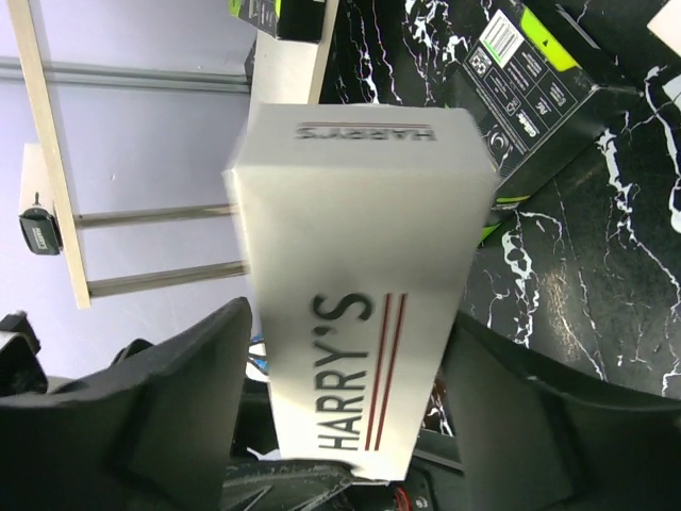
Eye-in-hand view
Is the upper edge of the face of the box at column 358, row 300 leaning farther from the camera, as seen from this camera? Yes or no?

No

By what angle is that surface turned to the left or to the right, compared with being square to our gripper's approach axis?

2 degrees left

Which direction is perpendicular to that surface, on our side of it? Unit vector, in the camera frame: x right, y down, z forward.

x=-0.03, y=0.66, z=-0.75

